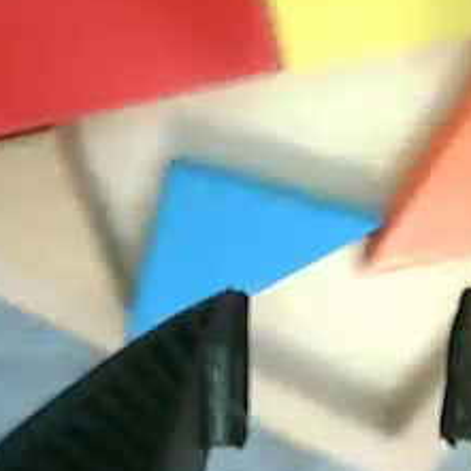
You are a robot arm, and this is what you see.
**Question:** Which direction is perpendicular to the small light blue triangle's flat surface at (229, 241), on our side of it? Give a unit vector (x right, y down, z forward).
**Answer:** (-0.15, 0.45, -0.88)

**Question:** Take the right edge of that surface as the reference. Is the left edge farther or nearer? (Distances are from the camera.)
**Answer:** Farther.

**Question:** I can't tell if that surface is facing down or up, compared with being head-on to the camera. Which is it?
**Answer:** Down.

